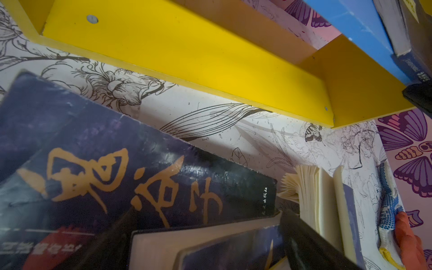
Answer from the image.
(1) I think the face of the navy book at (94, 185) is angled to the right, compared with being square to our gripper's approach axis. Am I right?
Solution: yes
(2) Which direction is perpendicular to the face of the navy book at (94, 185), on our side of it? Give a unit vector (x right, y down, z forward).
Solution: [0.56, -0.01, -0.83]
